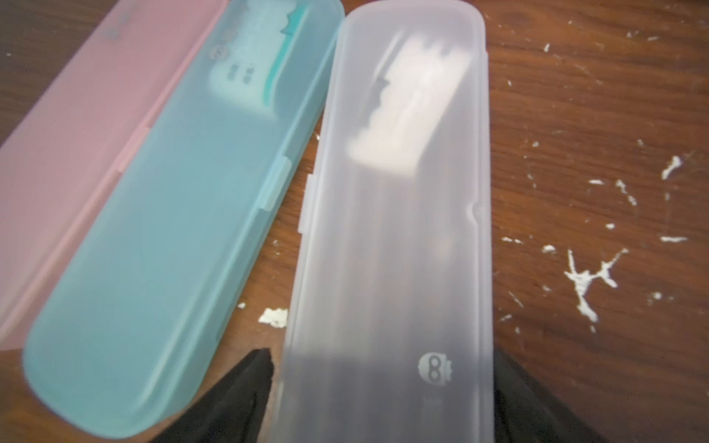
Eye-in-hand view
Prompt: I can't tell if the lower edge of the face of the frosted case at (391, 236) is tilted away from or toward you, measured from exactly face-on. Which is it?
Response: Toward

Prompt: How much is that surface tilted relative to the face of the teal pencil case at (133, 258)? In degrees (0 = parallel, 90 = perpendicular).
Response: 2 deg

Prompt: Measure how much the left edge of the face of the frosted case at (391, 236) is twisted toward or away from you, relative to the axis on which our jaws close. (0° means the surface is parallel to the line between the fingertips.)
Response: 8 deg away

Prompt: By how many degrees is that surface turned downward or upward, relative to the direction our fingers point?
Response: 43 deg up

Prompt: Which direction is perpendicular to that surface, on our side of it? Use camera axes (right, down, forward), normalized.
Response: x=-0.18, y=-0.29, z=-0.94

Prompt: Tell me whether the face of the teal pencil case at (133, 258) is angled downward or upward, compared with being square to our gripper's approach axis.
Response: Up

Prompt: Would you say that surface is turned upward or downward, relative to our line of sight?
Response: Up

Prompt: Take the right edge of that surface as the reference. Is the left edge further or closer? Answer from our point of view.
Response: Further

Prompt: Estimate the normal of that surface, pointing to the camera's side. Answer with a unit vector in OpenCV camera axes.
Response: x=-0.14, y=-0.29, z=-0.95

